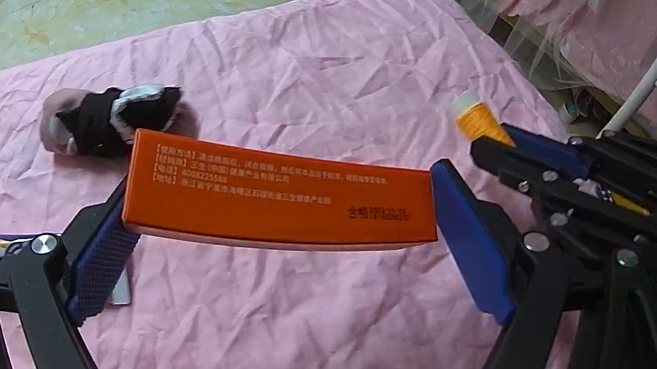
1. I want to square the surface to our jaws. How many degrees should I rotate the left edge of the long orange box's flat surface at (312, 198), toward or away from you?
Turn it 19 deg away from me
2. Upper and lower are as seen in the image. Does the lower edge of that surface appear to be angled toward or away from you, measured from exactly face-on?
Toward me
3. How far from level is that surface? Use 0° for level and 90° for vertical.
23 deg
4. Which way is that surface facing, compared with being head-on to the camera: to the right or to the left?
To the right
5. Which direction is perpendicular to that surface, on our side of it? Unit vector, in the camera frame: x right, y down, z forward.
x=0.43, y=-0.21, z=-0.88
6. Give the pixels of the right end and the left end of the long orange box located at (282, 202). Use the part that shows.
(439, 211) and (127, 177)
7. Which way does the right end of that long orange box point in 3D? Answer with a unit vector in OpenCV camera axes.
x=0.91, y=0.10, z=0.41
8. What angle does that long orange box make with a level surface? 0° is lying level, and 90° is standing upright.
18 deg
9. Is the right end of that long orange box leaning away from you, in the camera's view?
Yes
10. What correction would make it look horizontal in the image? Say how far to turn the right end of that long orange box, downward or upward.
Turn it 6 deg upward
